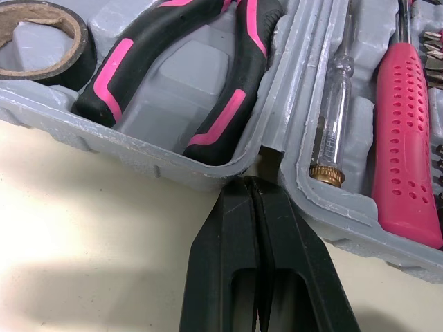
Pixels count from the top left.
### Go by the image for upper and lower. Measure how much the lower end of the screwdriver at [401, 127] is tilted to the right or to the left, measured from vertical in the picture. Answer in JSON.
{"direction": "right", "degrees": 1}

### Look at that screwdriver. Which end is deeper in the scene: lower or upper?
Upper.

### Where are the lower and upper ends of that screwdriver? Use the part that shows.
[403, 244] and [399, 0]

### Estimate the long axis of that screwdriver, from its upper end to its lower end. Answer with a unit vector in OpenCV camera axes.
(-0.32, 0.81, -0.49)

